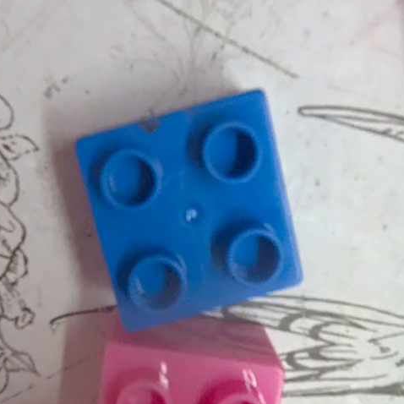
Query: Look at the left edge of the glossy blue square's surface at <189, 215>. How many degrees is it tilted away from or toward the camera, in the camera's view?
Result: 2 degrees toward the camera
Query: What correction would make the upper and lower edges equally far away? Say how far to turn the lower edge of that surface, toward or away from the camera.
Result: Turn it 11 degrees toward the camera
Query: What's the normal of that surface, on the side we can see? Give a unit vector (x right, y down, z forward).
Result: [0.05, 0.16, -0.99]
